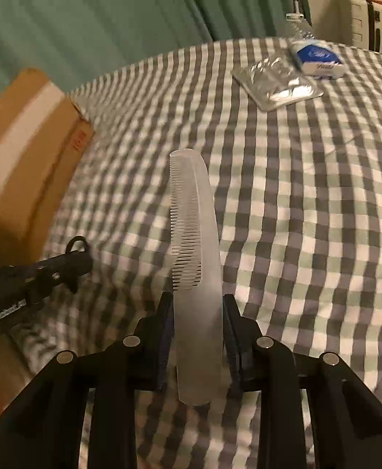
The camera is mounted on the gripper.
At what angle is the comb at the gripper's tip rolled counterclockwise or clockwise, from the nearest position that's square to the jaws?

counterclockwise by 5°

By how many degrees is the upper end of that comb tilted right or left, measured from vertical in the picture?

left by 4°

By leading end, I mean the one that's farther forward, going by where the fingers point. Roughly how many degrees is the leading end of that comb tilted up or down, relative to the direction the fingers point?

up by 56°

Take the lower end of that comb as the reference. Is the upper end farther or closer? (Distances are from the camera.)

farther

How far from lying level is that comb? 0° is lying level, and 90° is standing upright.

1°

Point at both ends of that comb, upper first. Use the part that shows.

(187, 149) and (203, 405)

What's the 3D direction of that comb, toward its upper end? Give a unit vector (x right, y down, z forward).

(-0.06, -0.93, 0.36)

